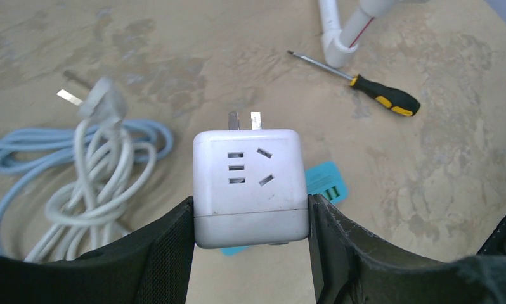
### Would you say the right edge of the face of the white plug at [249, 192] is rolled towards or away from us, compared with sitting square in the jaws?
away

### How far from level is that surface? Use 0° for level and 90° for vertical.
2 degrees

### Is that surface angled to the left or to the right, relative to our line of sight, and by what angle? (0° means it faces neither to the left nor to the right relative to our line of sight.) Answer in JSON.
{"direction": "right", "degrees": 4}

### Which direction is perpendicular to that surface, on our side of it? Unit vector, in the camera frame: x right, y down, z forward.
(0.09, -0.27, -0.96)

